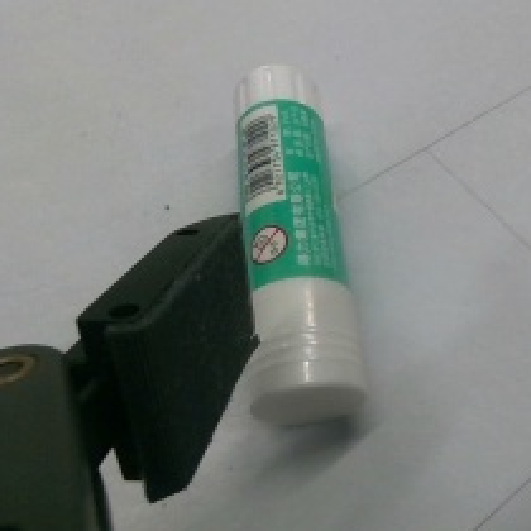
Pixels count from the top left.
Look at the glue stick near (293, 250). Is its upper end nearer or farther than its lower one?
farther
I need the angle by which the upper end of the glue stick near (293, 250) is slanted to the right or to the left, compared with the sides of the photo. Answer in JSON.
{"direction": "left", "degrees": 6}
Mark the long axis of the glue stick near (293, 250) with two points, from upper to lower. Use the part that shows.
(273, 66) and (311, 422)
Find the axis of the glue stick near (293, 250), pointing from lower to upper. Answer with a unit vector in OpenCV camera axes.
(-0.06, -0.84, 0.54)
